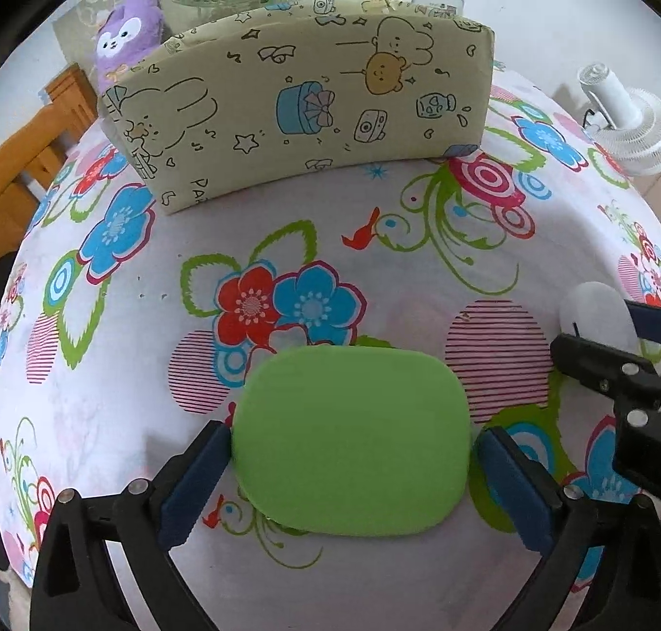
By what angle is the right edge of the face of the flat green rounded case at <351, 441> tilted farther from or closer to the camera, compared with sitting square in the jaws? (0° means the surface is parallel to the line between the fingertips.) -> Closer to the camera by 1°.
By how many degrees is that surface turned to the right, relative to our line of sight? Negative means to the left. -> -1
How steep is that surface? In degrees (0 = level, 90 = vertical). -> 1°.
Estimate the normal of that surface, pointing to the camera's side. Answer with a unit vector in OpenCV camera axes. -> [-0.08, -0.39, -0.92]
